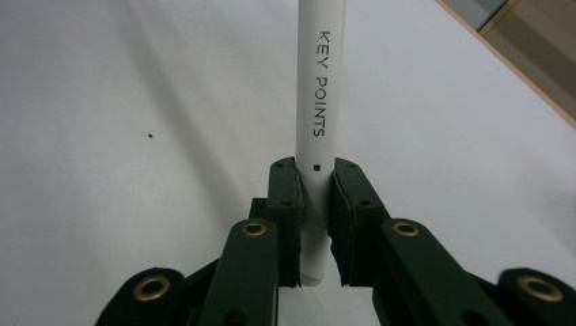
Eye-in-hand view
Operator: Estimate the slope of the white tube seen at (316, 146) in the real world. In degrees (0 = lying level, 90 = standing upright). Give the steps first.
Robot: Ends: upper (317, 0); lower (315, 285)
Axis, lower to upper (right, down, forward): (-0.04, -0.90, -0.43)
Up: (0.32, -0.54, -0.78)
Result: 55 deg
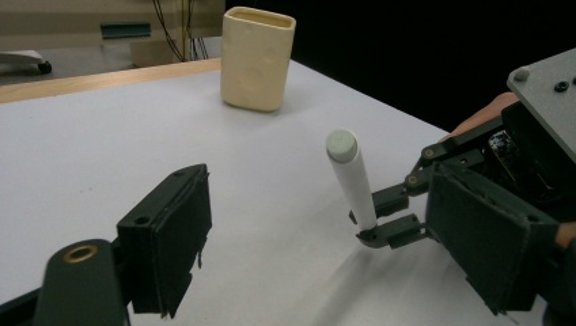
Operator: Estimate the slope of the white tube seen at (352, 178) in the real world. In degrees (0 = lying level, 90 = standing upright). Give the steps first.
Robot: Ends: upper (335, 130); lower (371, 228)
Axis, lower to upper (right, down, forward): (-0.34, -0.46, -0.82)
Up: (0.18, -0.79, -0.59)
Result: 52 deg
